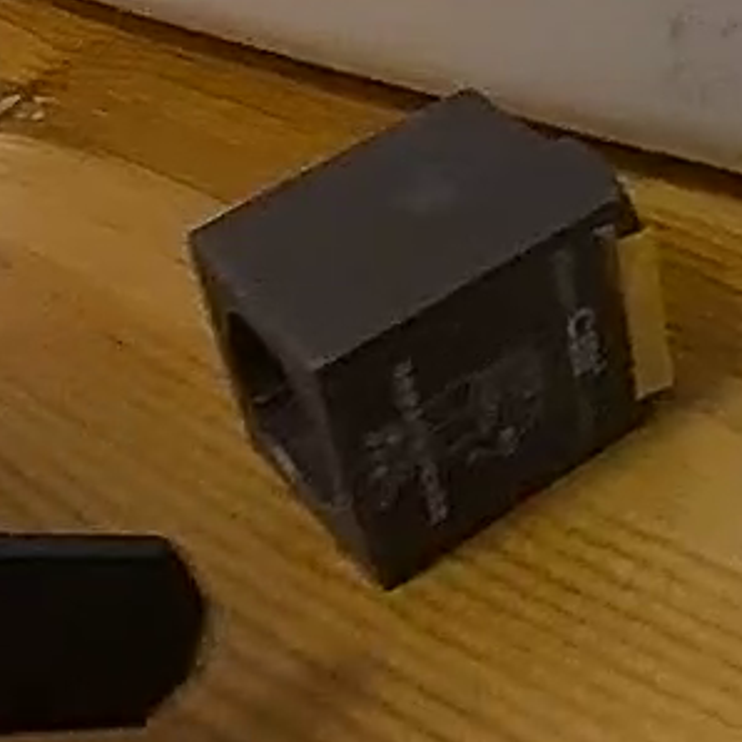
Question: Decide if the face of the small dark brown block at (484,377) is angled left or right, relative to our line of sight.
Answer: right

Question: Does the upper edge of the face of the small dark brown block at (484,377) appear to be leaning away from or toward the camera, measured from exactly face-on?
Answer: toward

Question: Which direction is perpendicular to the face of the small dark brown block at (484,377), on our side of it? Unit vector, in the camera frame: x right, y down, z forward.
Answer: (0.47, 0.43, -0.77)

